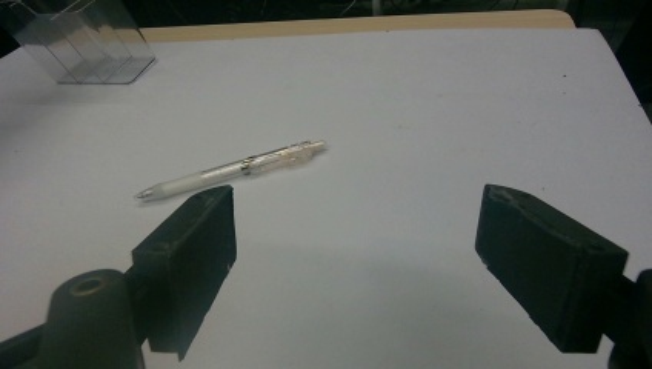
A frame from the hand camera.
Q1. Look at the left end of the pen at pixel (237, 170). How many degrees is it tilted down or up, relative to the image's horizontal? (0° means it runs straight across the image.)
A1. 15° down.

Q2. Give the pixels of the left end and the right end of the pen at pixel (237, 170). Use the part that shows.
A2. (137, 198) and (325, 146)

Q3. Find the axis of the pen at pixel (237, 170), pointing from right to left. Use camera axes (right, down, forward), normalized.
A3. x=-0.96, y=0.27, z=-0.03

